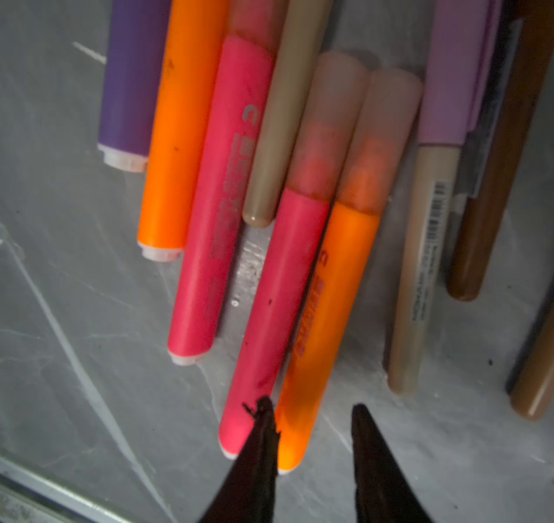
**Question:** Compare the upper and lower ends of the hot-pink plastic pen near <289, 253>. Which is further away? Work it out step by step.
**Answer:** Ends: upper <348, 55>; lower <231, 458>
Axis, lower to upper (right, down, forward): (0.27, -0.92, -0.29)
Result: The lower end.

